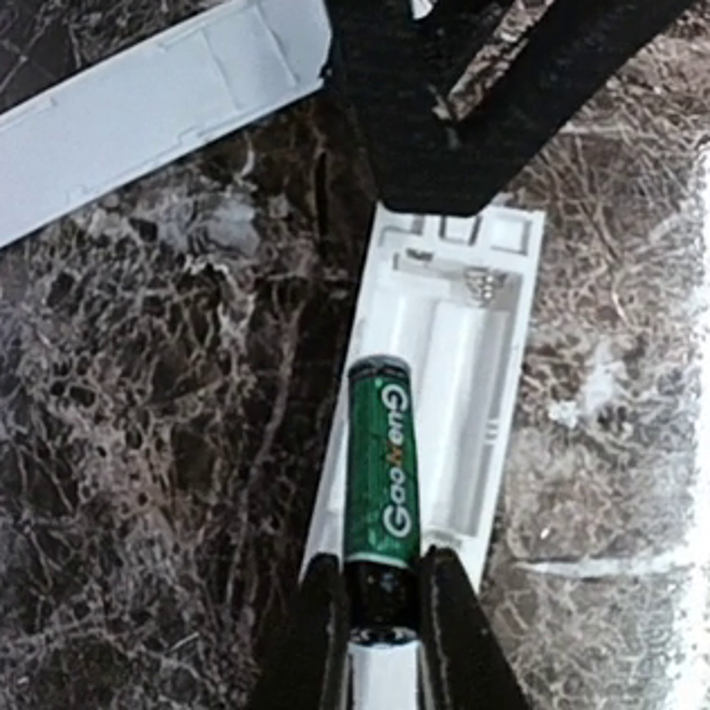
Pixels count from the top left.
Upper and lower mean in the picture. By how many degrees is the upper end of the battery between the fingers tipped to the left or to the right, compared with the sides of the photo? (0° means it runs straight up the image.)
0°
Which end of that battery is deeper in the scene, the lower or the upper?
upper
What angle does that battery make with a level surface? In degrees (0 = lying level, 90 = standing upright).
26°
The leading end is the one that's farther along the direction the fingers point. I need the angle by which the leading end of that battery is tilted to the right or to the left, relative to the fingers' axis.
right by 1°
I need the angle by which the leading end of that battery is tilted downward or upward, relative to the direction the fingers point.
up by 22°
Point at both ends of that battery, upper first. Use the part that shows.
<382, 356> and <379, 643>
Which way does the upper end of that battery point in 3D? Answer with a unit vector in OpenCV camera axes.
[0.02, -0.86, 0.51]
